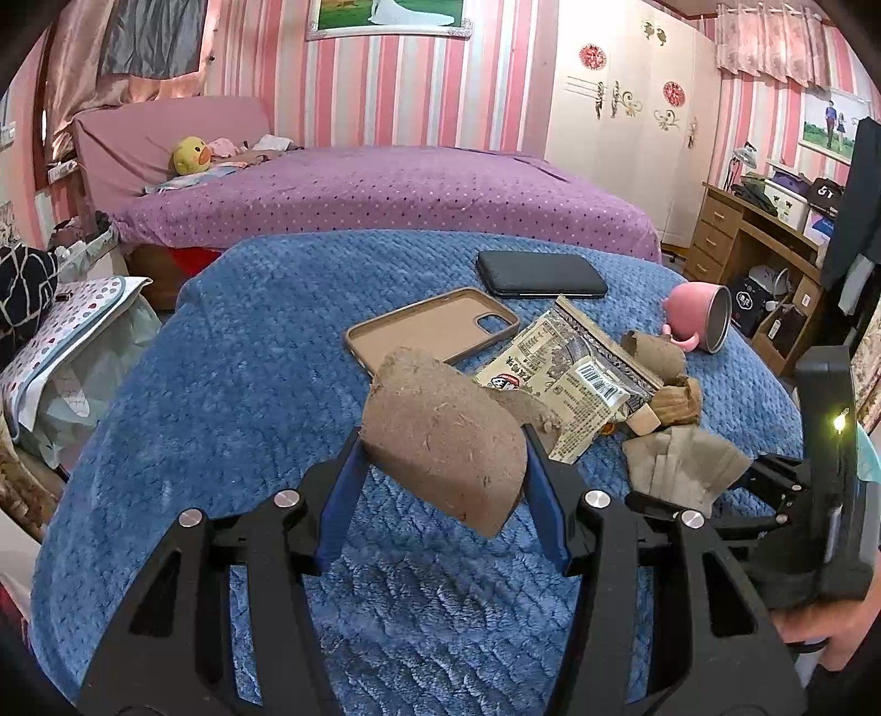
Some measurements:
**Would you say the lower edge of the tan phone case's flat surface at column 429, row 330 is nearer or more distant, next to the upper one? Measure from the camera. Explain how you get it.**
Normal (right, down, forward): [0.12, -0.74, -0.66]
Result: Nearer

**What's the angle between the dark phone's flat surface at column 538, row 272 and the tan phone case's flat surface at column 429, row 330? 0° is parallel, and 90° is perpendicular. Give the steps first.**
Normal (right, down, forward): [0.10, -0.65, -0.75]
Other normal: [0.12, -0.74, -0.66]
Result: 7°

